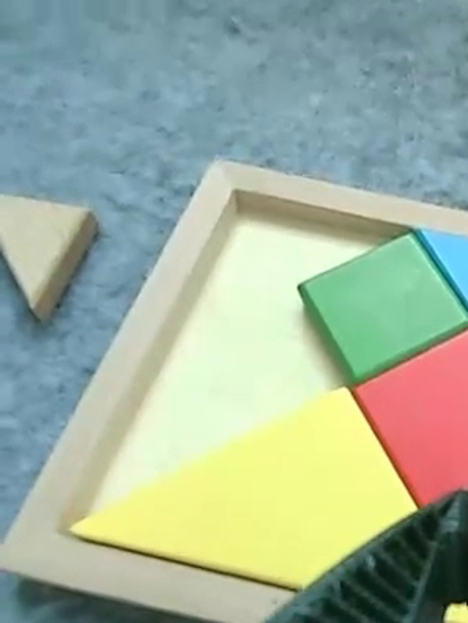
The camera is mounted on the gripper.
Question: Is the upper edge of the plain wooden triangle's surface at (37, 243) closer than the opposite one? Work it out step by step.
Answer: Normal (right, down, forward): x=-0.23, y=-0.54, z=-0.81
Result: No

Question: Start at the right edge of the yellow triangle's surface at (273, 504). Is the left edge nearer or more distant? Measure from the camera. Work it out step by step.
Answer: Normal (right, down, forward): x=-0.26, y=-0.53, z=-0.81
Result: More distant

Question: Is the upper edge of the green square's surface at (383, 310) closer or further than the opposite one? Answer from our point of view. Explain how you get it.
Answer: Normal (right, down, forward): x=-0.26, y=-0.54, z=-0.80
Result: Further

